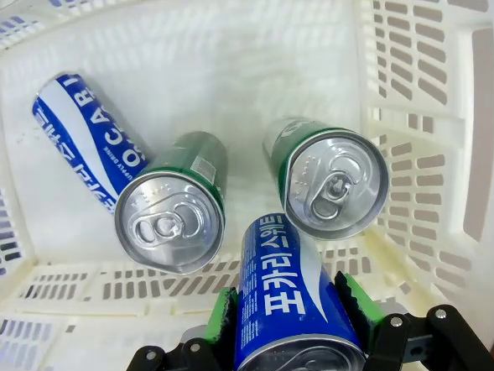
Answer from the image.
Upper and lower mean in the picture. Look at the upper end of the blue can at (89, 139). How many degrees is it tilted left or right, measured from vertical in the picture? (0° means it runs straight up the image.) 35 deg left
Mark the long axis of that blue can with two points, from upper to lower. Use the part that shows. (50, 80) and (132, 195)
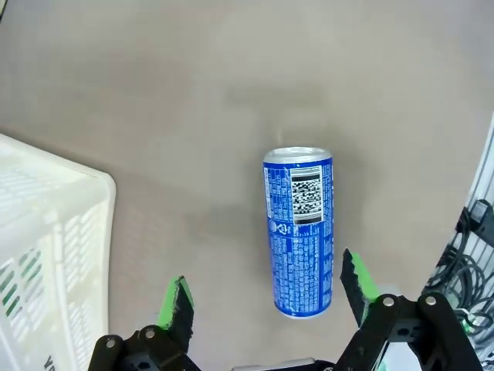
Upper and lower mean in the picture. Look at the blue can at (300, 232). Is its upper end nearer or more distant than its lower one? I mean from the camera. Nearer
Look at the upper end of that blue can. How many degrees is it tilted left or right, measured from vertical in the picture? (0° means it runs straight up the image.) 2 deg left
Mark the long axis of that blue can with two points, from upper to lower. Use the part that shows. (296, 147) and (301, 318)
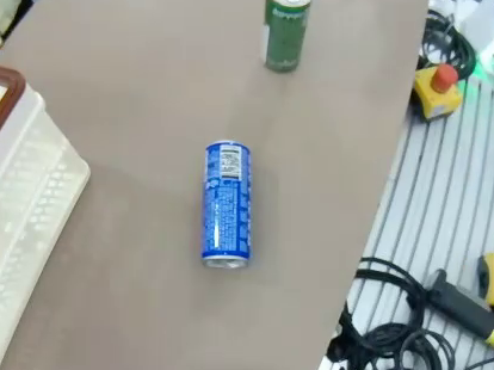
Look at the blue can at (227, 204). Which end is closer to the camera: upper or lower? Lower
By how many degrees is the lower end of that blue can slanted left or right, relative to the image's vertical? 1 deg left
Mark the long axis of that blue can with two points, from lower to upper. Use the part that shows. (226, 267) and (228, 141)
